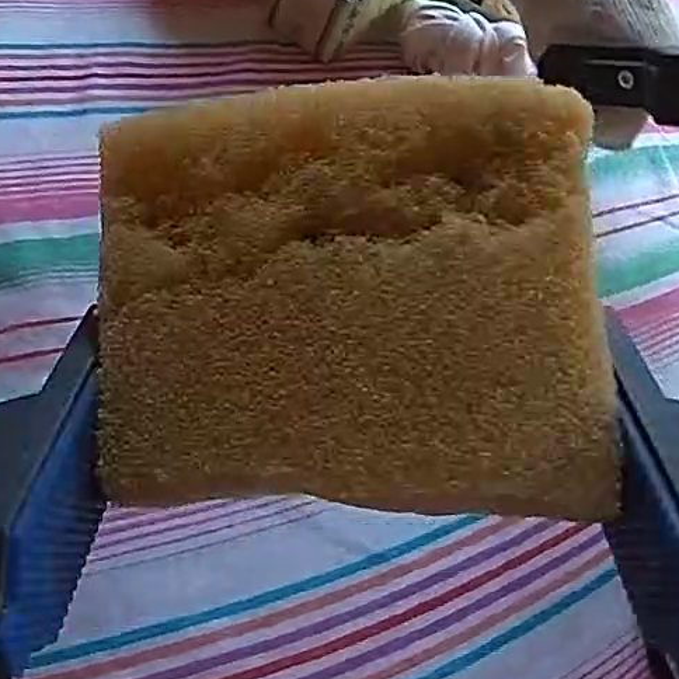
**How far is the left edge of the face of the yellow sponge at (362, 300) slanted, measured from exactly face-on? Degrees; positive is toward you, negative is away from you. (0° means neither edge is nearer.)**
-7

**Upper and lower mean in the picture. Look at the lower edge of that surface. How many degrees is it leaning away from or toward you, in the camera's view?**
Toward me by 15 degrees.

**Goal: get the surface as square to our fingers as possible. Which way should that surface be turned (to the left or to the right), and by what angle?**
Turn it to the right by 12 degrees.

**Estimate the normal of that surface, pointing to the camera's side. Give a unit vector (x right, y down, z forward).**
(-0.15, -0.21, -0.97)

